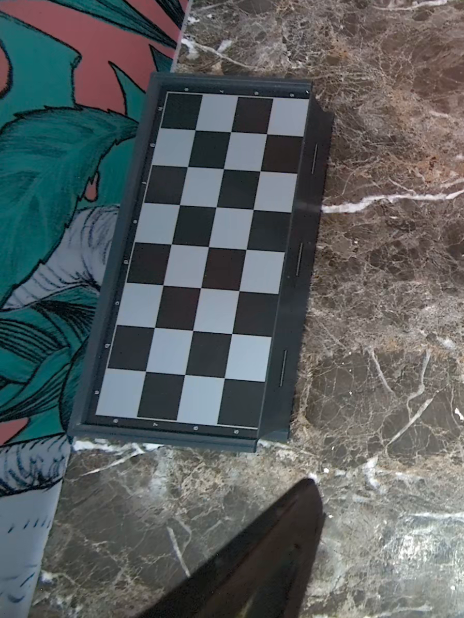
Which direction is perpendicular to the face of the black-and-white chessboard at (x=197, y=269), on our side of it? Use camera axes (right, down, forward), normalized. (-0.60, -0.14, -0.79)
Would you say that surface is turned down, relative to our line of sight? no
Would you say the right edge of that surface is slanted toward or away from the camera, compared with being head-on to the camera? toward the camera
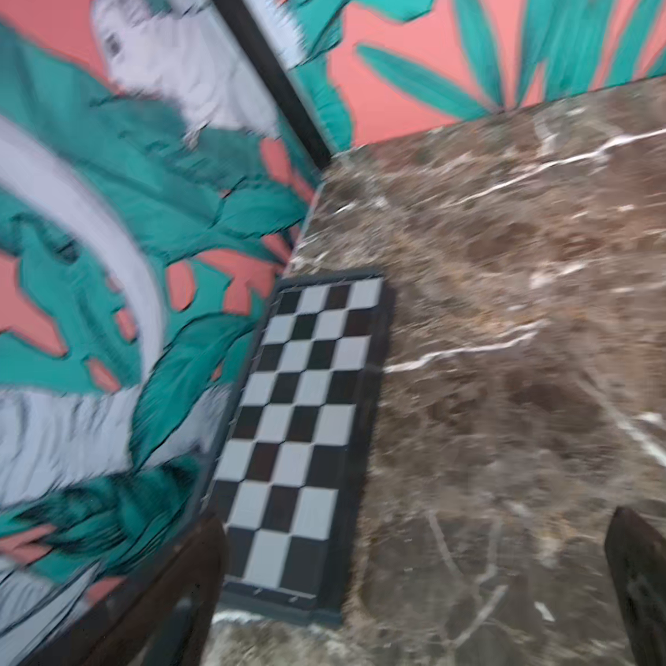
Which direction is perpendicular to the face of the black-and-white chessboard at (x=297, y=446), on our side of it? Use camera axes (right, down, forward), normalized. (-0.49, -0.51, -0.71)
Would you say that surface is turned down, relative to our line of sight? no
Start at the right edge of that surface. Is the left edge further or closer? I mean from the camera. further
